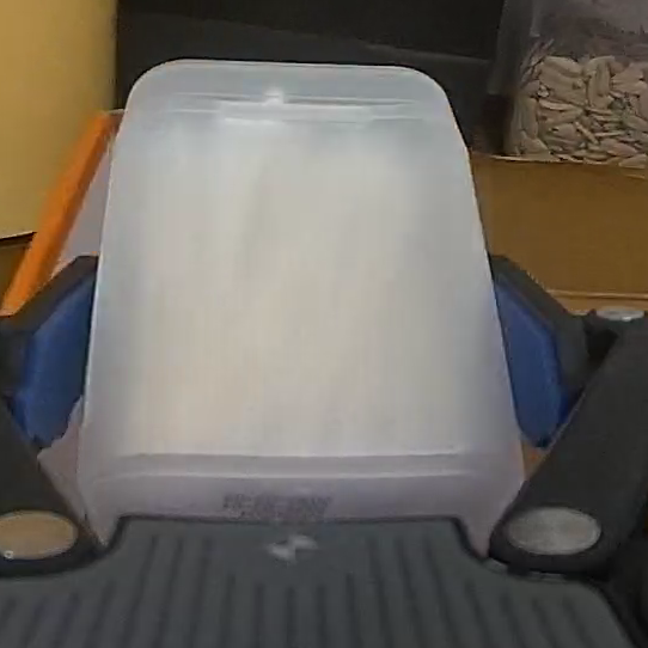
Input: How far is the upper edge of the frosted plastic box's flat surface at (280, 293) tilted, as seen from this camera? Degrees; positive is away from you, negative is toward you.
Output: 31
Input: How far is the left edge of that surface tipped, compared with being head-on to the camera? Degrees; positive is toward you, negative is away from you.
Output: 4
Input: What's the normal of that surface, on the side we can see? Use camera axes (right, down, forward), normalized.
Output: x=0.10, y=-0.48, z=-0.87
